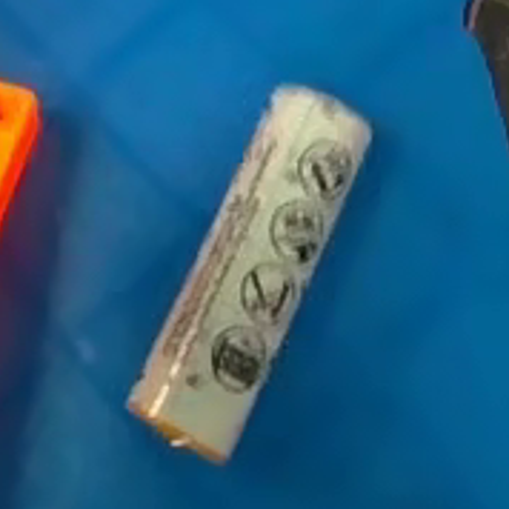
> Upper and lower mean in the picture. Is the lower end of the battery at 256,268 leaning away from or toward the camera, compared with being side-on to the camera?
toward the camera
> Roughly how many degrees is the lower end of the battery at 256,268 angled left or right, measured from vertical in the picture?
24° left
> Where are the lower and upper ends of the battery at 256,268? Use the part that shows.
176,444 and 332,98
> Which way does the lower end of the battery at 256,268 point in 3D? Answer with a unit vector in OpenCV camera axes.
x=-0.42, y=0.88, z=-0.24
